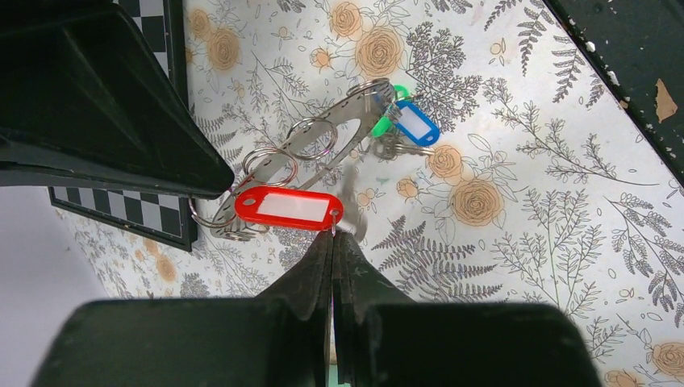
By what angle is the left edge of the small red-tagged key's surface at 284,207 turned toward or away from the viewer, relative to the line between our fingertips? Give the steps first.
Normal (right, down, forward): x=-0.03, y=-0.41, z=-0.91
Line between the fingertips: x=1.00, y=0.00, z=0.00
Result: Away from the viewer by 1 degree
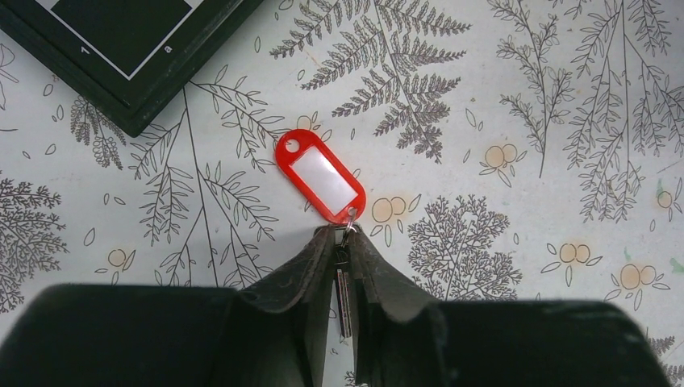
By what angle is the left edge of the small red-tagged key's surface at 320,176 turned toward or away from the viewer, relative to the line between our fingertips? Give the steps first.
Normal (right, down, forward): x=0.11, y=0.00, z=-0.99
Line between the fingertips: x=1.00, y=0.00, z=0.00
Result: Toward the viewer by 7 degrees
